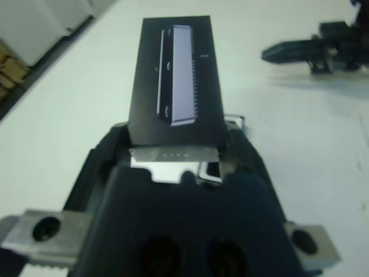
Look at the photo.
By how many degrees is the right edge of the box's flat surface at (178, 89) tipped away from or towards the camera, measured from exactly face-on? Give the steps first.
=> Normal (right, down, forward): (0.01, -0.39, -0.92)
Result: 2° towards the camera
